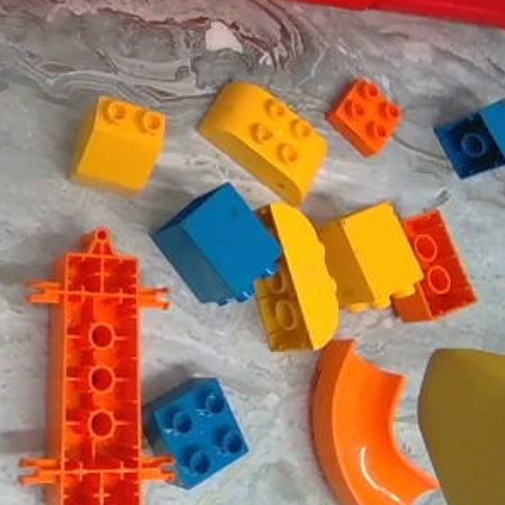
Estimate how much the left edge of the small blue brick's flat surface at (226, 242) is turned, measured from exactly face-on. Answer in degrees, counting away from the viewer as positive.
-29
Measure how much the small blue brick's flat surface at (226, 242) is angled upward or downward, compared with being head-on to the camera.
11° up
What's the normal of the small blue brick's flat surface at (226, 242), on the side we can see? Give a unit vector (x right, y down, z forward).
x=0.51, y=-0.16, z=-0.85
